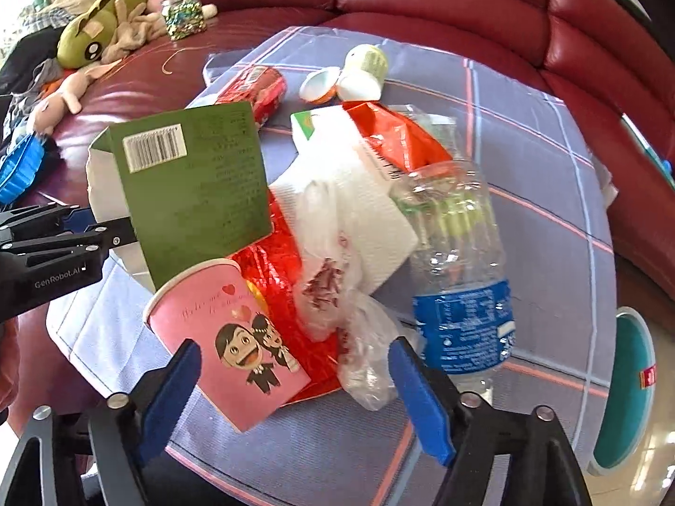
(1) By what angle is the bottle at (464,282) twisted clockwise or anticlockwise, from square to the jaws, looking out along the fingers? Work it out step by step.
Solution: Ends: upper (439,162); lower (470,405)
Axis, lower to upper (right, down, forward): (-0.14, -0.98, 0.13)
Fingers: (-0.15, -0.21, 0.97)
Result: Anticlockwise by 8°
